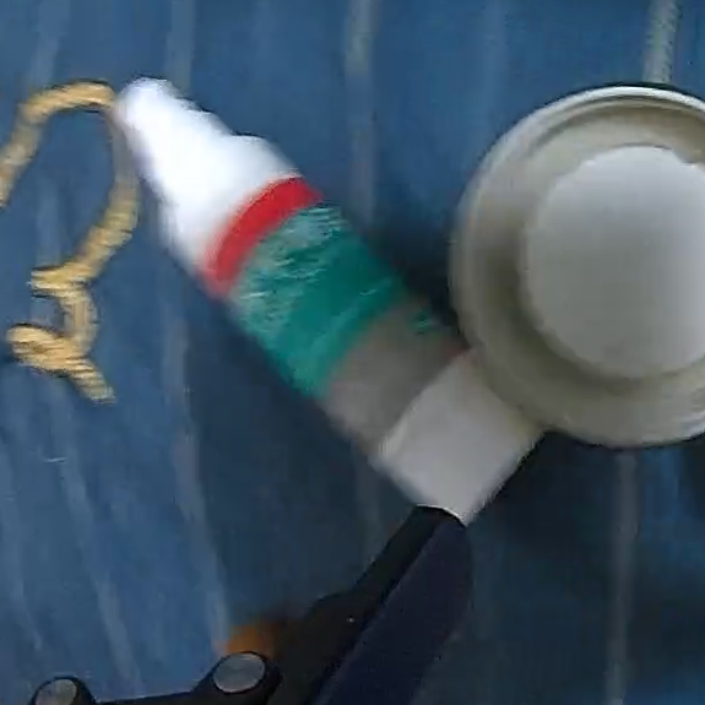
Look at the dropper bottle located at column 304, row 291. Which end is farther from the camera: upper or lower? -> The upper end
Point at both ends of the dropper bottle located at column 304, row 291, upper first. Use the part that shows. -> column 129, row 84 and column 505, row 480
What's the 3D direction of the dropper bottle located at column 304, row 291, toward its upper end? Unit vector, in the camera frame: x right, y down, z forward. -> [-0.70, -0.66, 0.27]
